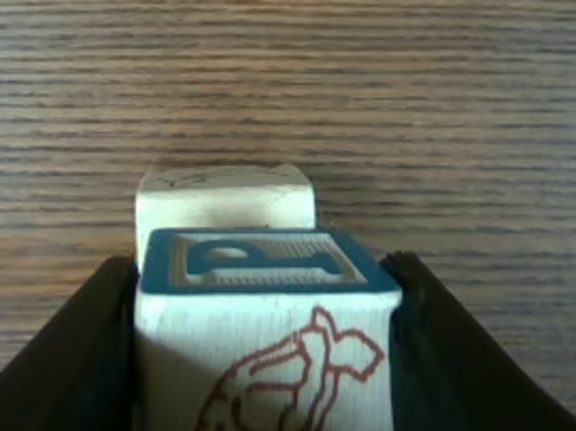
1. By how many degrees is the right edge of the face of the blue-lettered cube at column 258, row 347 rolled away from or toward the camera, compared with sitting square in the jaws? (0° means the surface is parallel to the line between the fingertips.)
Away by 6 degrees.
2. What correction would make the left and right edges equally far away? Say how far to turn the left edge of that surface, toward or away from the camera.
Turn it away from the camera by 6 degrees.
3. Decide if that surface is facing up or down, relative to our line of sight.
Down.
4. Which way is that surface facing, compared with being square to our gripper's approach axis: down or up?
Up.
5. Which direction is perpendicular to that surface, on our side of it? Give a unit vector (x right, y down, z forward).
[0.14, 0.26, -0.96]
